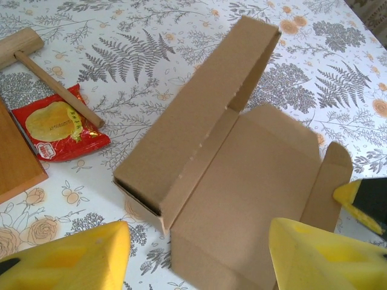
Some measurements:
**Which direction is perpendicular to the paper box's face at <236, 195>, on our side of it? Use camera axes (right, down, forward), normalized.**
(0.18, -0.38, -0.91)

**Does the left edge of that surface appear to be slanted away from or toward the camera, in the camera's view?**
Toward.

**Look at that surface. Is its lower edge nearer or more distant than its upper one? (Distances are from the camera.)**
Nearer.

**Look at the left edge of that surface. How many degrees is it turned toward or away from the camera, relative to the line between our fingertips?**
Toward by 12 degrees.

